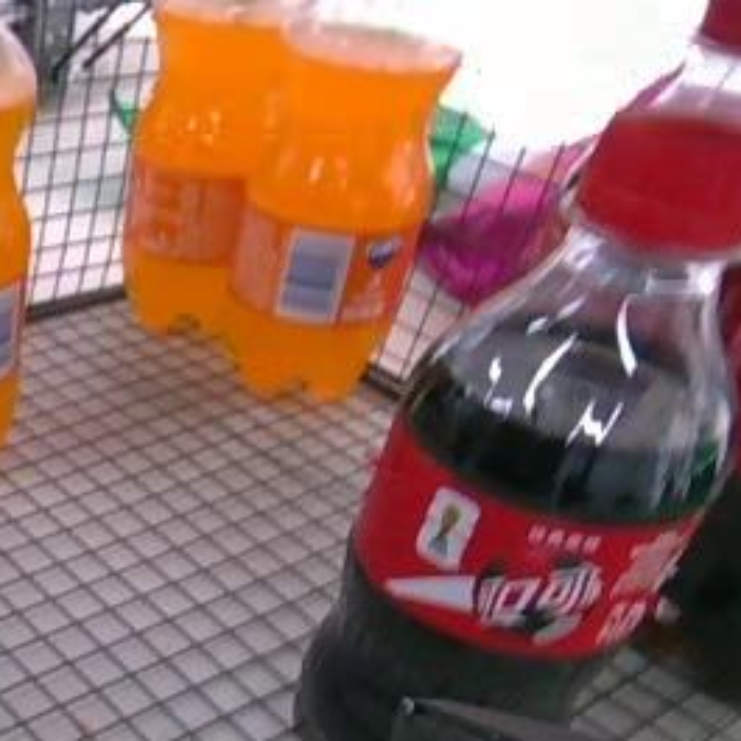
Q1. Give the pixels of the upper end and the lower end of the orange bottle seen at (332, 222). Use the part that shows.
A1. (382, 25) and (288, 396)

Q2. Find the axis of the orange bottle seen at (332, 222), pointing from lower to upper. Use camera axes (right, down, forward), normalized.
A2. [0.22, -0.90, -0.39]

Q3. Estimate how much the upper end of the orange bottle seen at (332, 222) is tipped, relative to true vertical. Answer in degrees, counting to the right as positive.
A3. -1

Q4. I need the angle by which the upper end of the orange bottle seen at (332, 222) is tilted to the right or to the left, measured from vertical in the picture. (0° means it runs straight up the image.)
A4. 14° right

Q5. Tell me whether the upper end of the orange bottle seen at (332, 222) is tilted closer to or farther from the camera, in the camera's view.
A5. closer

